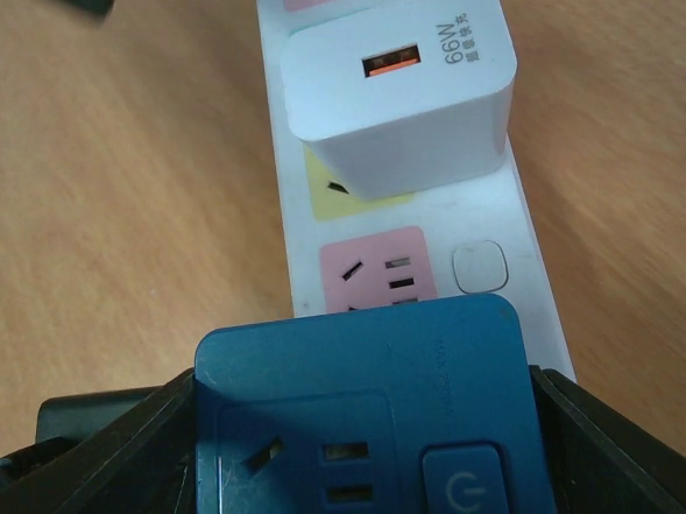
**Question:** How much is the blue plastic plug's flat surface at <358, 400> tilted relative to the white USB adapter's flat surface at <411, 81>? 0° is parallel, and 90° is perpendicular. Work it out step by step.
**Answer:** Normal (right, down, forward): x=-0.22, y=-0.20, z=-0.96
Other normal: x=-0.26, y=-0.11, z=-0.96
Result: 6°

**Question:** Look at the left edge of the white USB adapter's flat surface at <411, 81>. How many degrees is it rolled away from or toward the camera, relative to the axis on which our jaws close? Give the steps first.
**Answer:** Normal (right, down, forward): x=-0.26, y=-0.11, z=-0.96
Line between the fingertips: x=1.00, y=0.00, z=-0.07
Result: away from the camera by 11°

